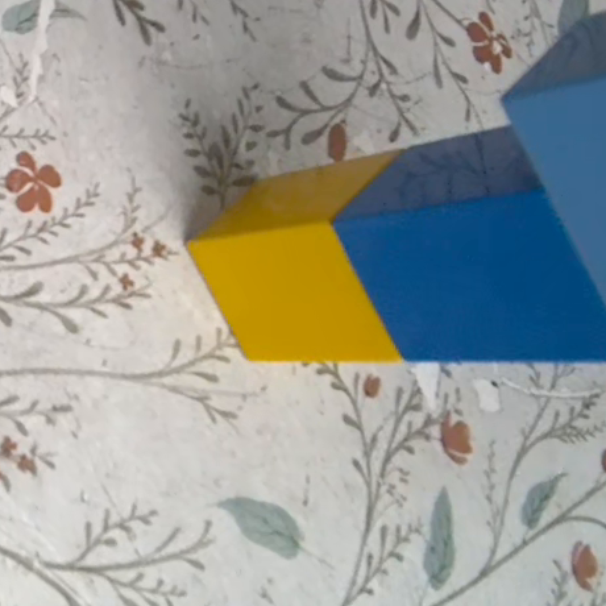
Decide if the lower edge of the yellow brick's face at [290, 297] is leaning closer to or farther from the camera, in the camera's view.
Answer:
Farther.
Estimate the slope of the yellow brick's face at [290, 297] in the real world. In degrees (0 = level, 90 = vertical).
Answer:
86 deg.
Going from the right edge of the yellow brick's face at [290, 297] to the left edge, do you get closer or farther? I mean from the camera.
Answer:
Farther.
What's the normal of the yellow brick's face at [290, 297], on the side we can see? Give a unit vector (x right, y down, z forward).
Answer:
(-0.42, 0.56, -0.71)
